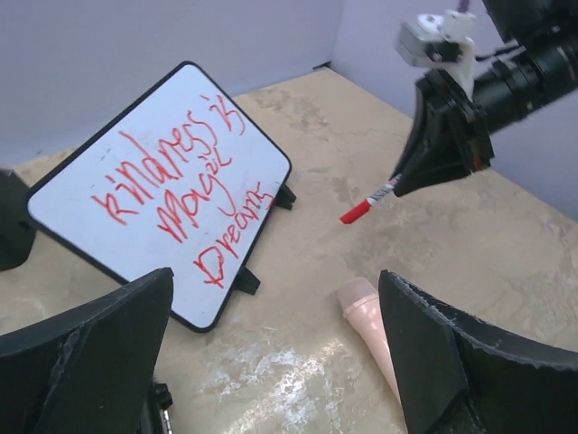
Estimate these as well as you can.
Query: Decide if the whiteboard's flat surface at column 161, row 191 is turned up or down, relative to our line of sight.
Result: Up.
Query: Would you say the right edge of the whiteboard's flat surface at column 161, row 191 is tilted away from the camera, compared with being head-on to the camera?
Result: Yes.
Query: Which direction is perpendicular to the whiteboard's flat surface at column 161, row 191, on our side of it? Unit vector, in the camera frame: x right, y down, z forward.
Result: (0.66, -0.33, -0.67)
